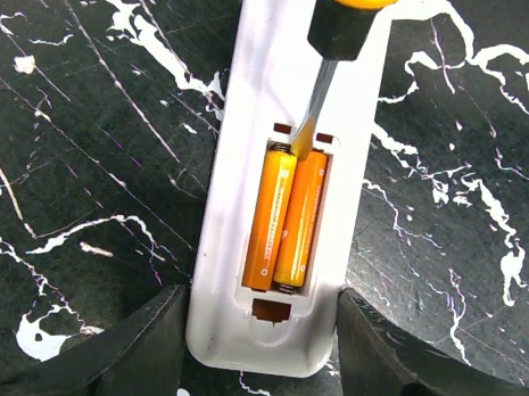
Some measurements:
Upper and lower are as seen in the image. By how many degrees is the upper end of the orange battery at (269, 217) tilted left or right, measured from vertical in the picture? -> Right by 11 degrees
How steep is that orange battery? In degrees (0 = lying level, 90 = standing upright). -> 2 degrees
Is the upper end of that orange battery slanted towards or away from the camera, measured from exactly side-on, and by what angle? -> Away by 2 degrees
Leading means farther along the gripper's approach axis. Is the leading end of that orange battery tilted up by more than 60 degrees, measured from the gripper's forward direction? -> No
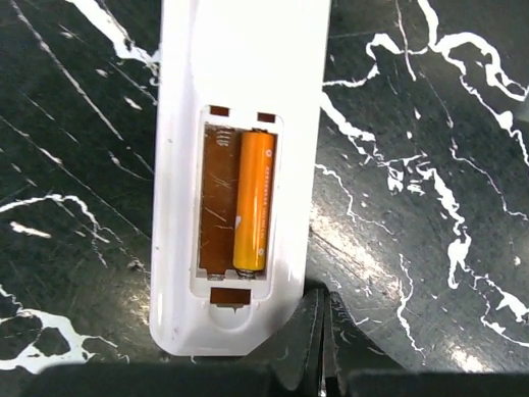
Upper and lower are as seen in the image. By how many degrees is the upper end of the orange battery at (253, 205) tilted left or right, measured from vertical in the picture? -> Right by 4 degrees
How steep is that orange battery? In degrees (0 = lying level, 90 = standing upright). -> 1 degree
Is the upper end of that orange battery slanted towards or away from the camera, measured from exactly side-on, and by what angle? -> Towards by 4 degrees
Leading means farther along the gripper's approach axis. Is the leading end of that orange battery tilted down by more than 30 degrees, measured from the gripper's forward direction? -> No
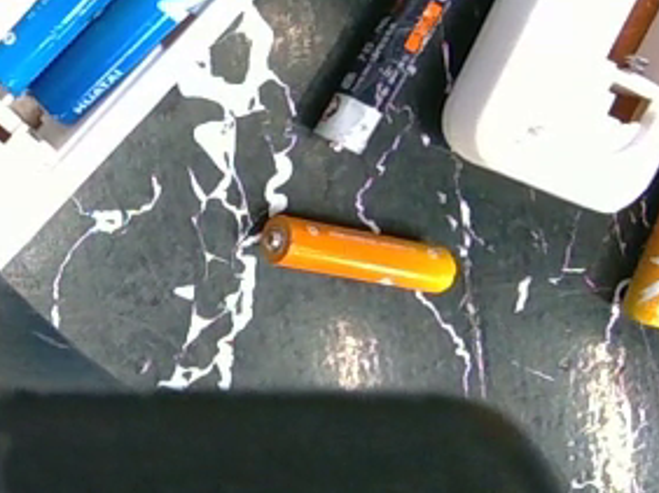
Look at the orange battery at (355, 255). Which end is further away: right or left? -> Right
